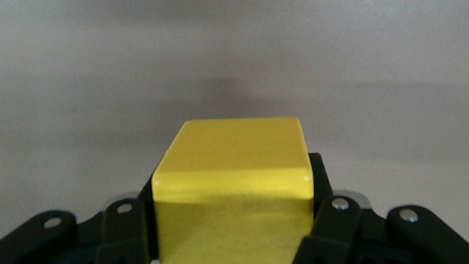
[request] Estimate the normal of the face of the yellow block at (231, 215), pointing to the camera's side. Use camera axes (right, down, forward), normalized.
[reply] x=-0.06, y=0.34, z=-0.94
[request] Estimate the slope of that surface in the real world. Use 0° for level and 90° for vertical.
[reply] 4°
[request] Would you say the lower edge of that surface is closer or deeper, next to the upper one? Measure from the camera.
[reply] Deeper
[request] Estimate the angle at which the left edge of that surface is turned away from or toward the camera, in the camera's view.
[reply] 4° away from the camera
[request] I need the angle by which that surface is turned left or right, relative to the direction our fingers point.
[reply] 1° right
